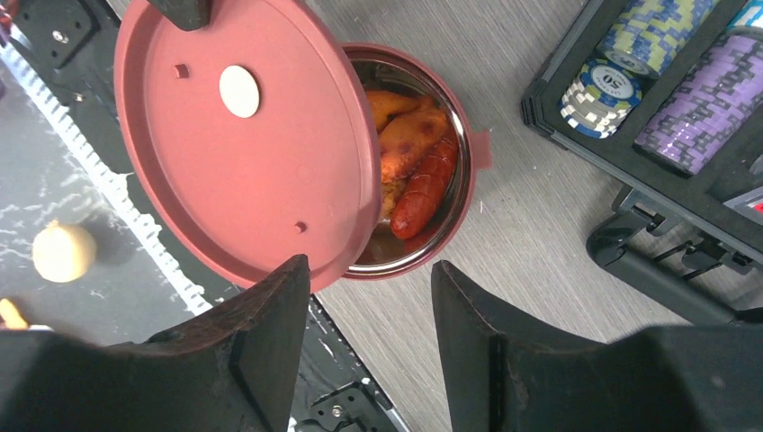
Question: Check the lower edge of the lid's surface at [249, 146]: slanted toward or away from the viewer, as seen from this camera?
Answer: Away from the viewer.

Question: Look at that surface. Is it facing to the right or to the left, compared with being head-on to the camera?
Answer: To the left.

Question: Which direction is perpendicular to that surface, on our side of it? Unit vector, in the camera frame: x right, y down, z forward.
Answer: (-0.43, 0.40, -0.81)

